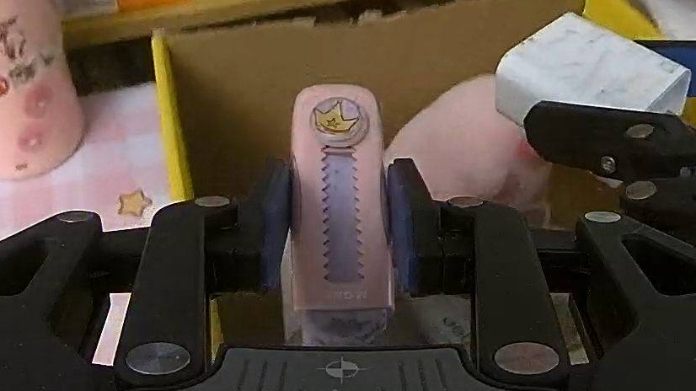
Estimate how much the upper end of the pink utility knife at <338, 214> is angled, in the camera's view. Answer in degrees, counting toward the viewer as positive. -7
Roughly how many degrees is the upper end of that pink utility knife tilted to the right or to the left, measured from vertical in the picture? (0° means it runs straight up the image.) Left by 4°
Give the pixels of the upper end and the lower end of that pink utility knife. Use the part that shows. <329, 83> and <348, 344>
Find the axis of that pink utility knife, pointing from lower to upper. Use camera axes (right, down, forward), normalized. x=-0.07, y=-0.99, z=0.14
